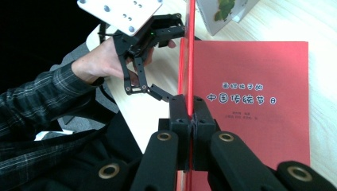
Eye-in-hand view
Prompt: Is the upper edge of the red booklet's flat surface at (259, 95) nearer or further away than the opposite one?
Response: Further away

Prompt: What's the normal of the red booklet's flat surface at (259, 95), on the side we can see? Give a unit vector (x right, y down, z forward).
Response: x=-0.13, y=-0.19, z=-0.97

